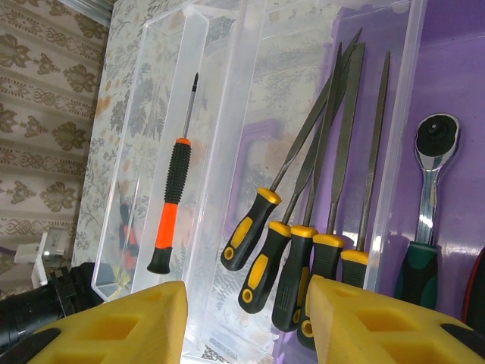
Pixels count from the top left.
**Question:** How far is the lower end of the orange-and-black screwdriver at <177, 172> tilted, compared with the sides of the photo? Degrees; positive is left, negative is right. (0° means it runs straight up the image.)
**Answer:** 11

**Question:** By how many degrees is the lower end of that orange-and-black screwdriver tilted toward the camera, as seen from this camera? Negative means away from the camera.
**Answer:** 7

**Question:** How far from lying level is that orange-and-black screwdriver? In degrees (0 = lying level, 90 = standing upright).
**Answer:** 2°

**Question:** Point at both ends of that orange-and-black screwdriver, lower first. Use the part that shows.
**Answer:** <158, 273> and <197, 72>

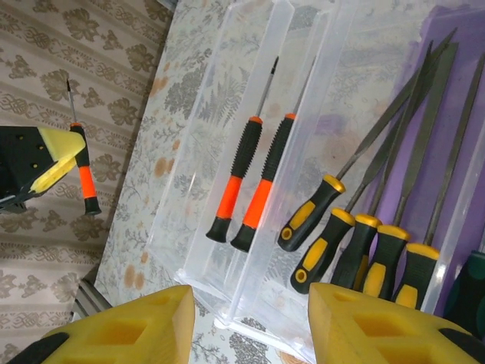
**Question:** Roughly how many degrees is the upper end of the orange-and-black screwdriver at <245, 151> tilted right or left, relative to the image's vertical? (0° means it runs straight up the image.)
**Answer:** right by 19°

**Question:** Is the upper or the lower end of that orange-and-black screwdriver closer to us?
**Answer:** the lower end

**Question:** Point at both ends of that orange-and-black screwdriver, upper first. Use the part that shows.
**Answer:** <277, 57> and <215, 241>

